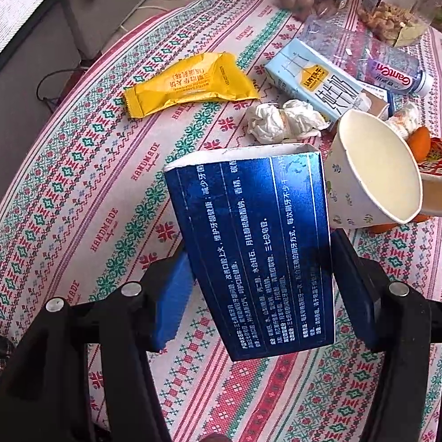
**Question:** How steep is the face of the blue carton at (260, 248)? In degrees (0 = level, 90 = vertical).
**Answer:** 37 degrees

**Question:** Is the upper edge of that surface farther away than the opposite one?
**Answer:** No

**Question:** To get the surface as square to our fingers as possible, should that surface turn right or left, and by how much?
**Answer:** Turn it left by 5 degrees

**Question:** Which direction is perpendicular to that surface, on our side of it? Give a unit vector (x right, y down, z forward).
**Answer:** (-0.05, 0.36, -0.93)

